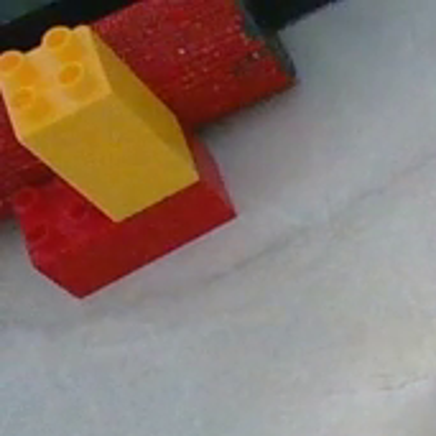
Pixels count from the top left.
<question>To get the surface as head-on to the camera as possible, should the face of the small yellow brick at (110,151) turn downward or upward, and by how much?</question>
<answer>turn it up by 38°</answer>
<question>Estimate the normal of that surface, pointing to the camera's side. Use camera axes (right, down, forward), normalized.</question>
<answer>x=0.21, y=0.63, z=-0.75</answer>
